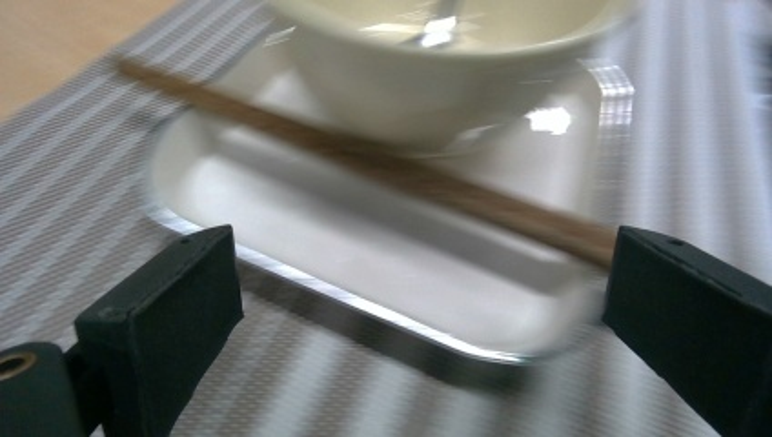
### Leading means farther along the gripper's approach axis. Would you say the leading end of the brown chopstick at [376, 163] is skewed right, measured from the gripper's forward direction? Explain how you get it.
Ends: left [114, 64]; right [616, 254]
Axis, right to left (right, down, forward): x=-0.91, y=-0.37, z=0.20
Fingers: x=-0.01, y=-0.31, z=0.95
Result: no

